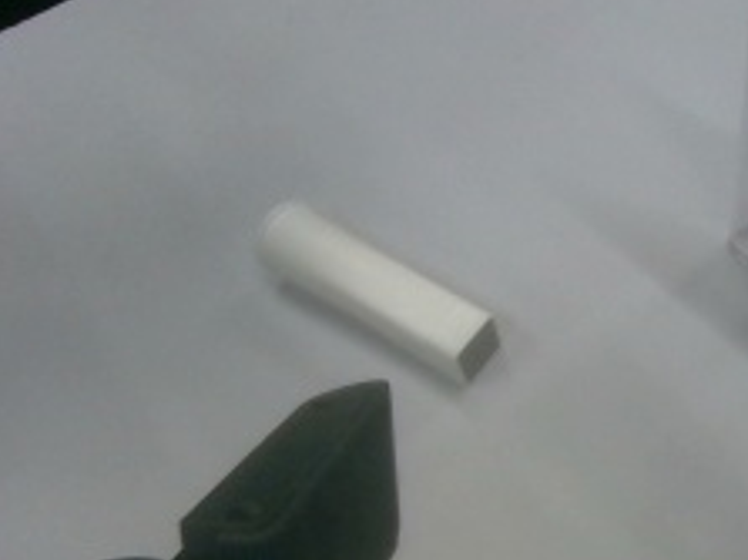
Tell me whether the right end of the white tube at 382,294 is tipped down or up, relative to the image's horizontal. Down.
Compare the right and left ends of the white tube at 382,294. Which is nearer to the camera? Right.
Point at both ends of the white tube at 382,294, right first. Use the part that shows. 491,357 and 262,224
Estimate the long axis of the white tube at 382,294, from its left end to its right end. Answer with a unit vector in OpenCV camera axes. (0.70, 0.41, -0.58)
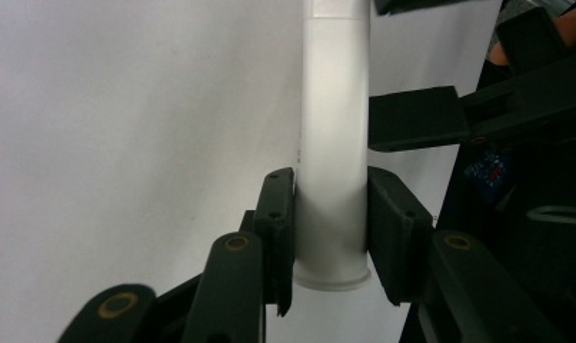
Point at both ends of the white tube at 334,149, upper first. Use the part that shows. 342,0 and 325,290
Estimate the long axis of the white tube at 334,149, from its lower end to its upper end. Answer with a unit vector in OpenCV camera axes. (0.05, -1.00, -0.04)
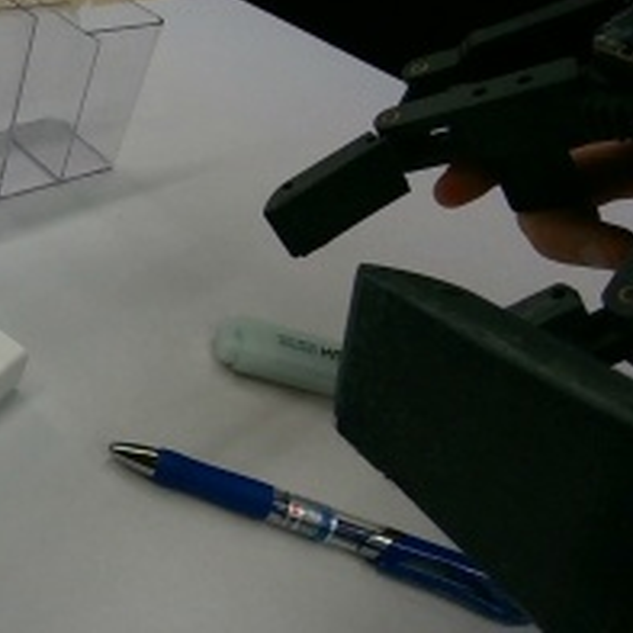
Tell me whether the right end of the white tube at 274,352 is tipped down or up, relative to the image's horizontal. Down.
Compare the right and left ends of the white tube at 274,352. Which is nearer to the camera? Left.
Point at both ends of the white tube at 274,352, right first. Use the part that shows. 338,370 and 214,336
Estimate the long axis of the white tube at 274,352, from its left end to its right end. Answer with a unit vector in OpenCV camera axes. (0.91, 0.25, 0.33)
